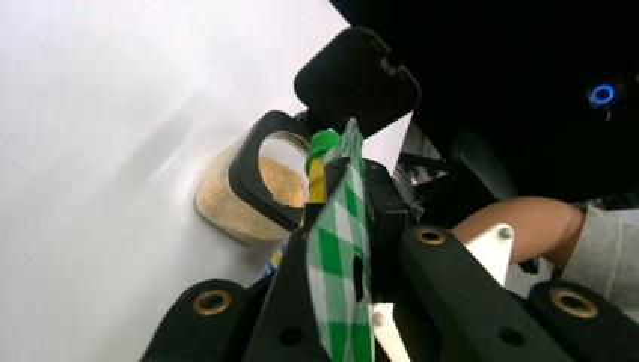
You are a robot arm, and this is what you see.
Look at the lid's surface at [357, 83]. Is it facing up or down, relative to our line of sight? down
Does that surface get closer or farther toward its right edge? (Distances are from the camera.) closer
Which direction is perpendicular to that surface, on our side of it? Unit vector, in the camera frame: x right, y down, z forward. (-0.25, 0.69, -0.68)
